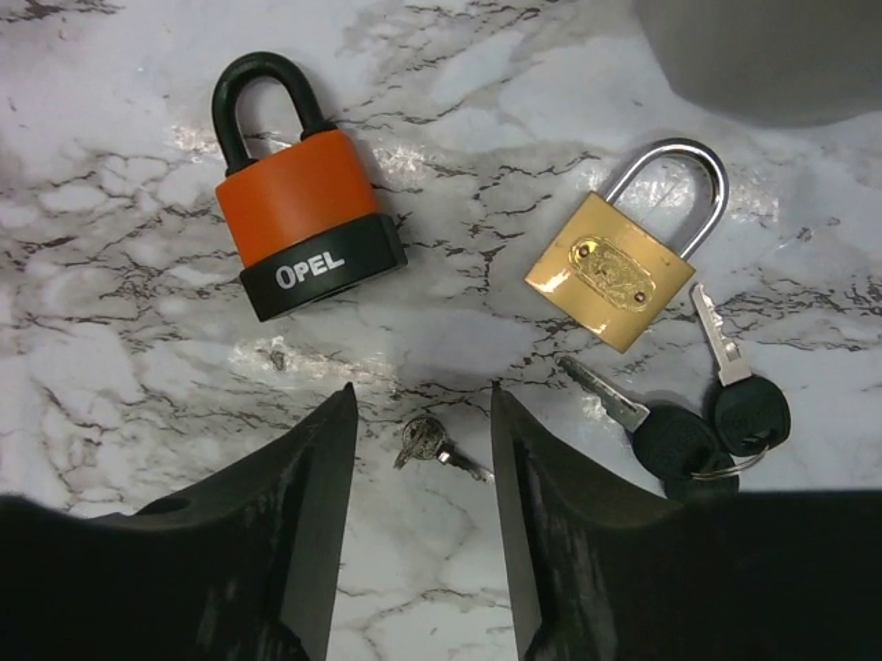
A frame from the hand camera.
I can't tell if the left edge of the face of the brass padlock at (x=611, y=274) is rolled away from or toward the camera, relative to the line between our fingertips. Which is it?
away from the camera
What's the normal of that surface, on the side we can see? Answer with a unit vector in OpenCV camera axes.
(-0.19, 0.20, -0.96)
